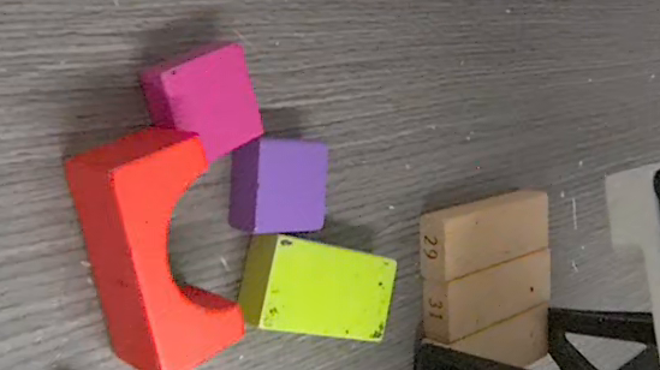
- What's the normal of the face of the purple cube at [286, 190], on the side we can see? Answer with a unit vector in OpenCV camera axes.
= x=0.65, y=0.12, z=-0.75
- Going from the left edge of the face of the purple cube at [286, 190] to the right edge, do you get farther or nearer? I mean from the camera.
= Farther.
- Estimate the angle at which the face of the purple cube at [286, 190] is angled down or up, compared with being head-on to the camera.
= Down by 9 deg.
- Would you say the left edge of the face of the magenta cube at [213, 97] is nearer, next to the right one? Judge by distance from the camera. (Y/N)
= Y
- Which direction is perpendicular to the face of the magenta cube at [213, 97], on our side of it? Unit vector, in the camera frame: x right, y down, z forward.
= x=0.65, y=0.11, z=-0.75
